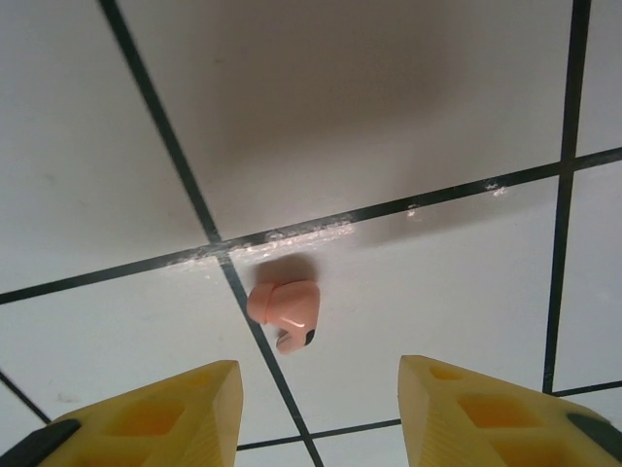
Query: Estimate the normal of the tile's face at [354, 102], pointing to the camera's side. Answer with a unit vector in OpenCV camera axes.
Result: x=0.01, y=0.50, z=-0.86
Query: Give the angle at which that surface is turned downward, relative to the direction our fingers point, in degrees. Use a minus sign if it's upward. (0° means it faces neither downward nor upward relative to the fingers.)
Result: 4
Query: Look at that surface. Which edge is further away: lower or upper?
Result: the lower edge
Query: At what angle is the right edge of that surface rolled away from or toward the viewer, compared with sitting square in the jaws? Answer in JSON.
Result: {"direction": "away", "degrees": 1}
